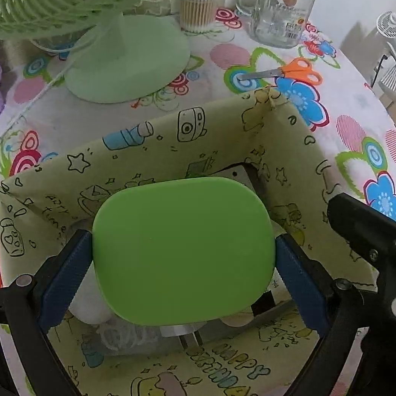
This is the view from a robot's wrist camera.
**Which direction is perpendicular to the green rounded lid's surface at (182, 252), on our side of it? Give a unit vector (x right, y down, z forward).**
[0.07, -0.13, -0.99]

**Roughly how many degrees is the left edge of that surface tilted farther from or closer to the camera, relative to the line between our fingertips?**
1 degree farther

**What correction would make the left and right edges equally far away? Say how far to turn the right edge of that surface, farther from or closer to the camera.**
0 degrees

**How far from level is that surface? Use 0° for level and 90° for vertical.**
8 degrees

